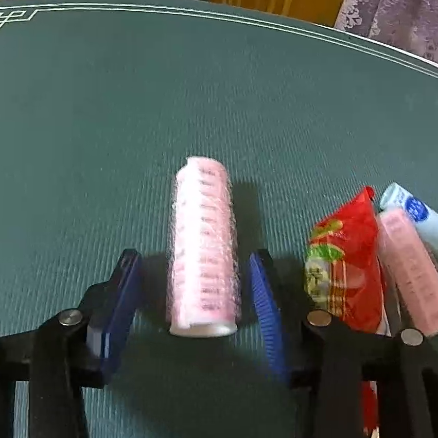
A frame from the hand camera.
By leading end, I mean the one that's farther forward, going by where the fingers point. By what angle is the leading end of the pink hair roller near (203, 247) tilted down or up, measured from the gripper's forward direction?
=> up by 34°
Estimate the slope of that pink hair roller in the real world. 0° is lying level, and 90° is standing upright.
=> 3°
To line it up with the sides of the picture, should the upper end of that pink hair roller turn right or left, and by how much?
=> 0°
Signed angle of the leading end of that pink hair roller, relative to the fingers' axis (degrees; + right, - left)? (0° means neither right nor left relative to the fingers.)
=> 2
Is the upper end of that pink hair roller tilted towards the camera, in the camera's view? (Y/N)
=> N
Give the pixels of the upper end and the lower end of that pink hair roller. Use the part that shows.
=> (203, 156) and (202, 337)
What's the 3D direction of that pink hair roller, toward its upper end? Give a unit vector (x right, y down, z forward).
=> [-0.02, -0.84, 0.54]
